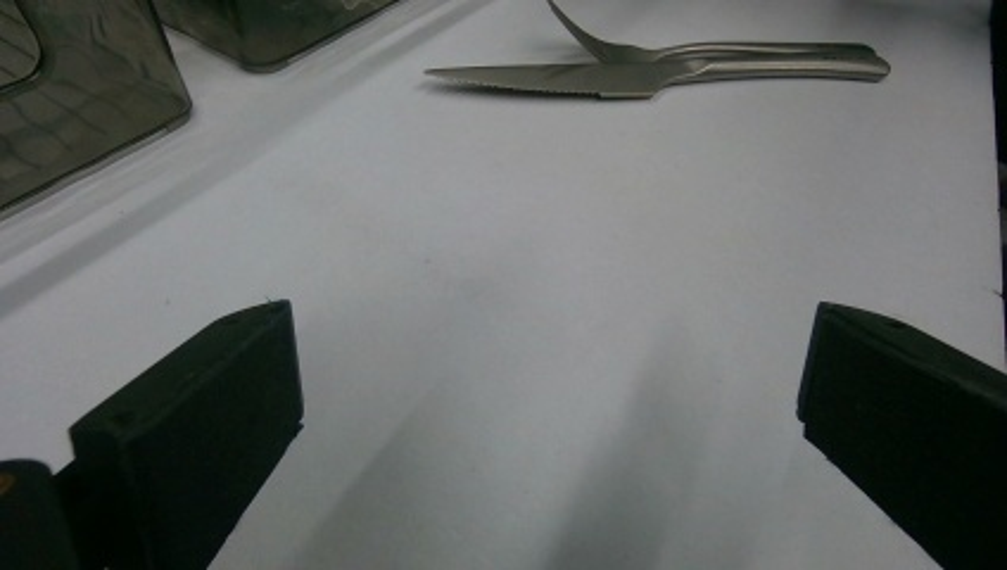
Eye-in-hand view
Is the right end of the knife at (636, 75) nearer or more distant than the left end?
more distant

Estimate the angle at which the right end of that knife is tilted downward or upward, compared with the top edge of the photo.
3° upward

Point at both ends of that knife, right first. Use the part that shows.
(890, 62) and (427, 86)

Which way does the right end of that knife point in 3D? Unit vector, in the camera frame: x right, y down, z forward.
x=0.95, y=-0.16, z=0.27

